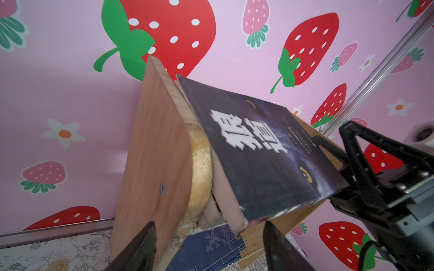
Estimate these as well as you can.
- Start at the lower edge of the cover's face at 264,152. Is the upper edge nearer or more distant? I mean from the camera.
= more distant
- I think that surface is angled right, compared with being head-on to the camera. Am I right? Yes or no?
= yes
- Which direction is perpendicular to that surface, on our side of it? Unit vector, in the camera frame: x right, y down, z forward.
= (0.45, -0.70, -0.56)
